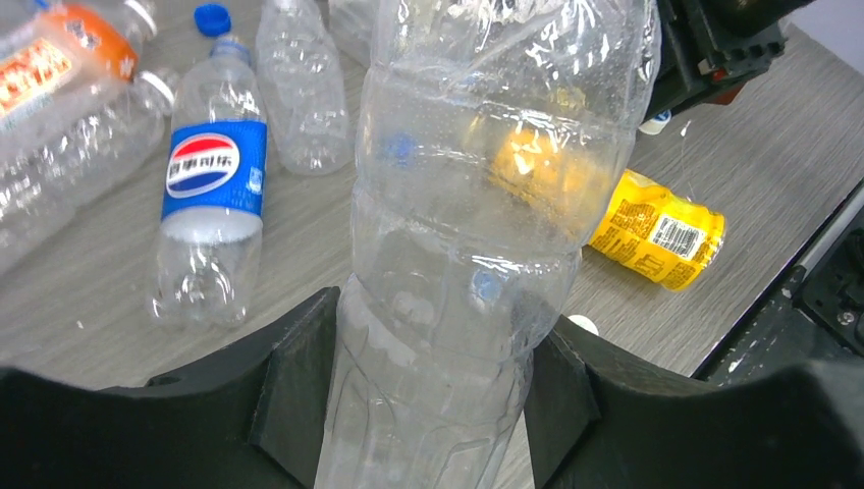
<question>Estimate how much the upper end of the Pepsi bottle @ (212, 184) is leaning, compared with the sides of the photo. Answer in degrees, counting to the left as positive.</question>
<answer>-6</answer>
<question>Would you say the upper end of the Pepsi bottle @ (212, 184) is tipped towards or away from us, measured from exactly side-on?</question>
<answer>away</answer>
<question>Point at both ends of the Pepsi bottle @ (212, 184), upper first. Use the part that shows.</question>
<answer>(228, 35) and (198, 326)</answer>
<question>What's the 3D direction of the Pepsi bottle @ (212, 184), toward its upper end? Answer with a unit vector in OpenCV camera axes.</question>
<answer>[-0.13, -0.90, 0.42]</answer>
